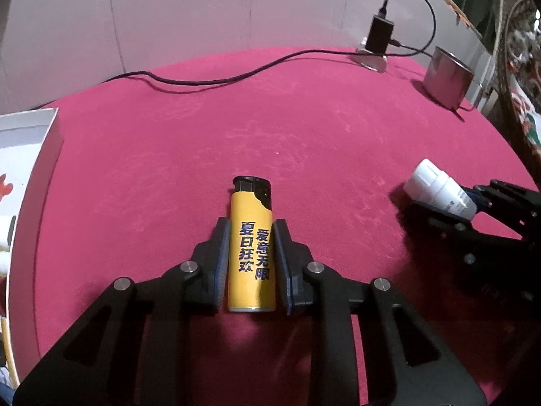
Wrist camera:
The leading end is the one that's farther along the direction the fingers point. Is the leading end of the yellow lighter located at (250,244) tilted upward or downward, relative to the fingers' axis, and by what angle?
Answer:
up by 39 degrees
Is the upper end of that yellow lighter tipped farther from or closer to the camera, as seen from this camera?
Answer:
farther
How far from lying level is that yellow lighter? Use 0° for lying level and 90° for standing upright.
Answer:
4 degrees
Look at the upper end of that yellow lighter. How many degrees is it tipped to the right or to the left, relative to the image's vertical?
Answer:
0 degrees
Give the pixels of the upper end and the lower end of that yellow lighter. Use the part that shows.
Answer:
(251,176) and (249,312)
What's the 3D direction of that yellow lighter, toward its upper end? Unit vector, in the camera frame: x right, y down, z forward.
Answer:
(-0.04, -0.89, 0.46)
